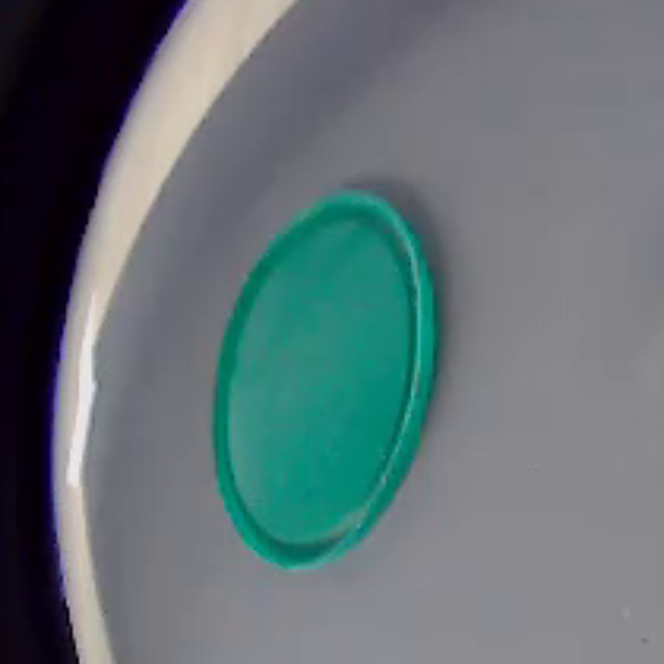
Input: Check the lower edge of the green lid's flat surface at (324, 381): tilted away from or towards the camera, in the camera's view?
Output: Towards
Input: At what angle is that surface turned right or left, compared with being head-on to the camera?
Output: 40 deg left
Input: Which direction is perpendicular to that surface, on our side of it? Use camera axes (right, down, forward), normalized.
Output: [-0.61, -0.26, -0.75]
